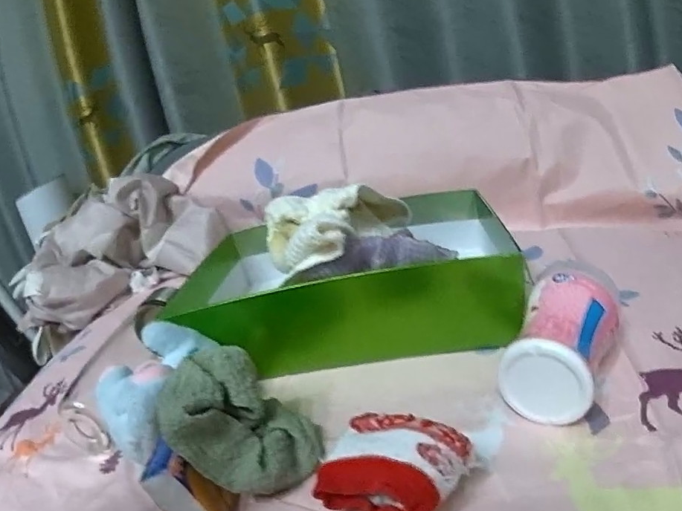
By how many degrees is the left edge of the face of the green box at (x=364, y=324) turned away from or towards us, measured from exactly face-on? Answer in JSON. {"direction": "away", "degrees": 3}
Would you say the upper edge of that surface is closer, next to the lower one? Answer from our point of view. yep
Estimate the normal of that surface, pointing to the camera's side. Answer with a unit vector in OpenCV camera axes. (-0.09, 0.38, -0.92)
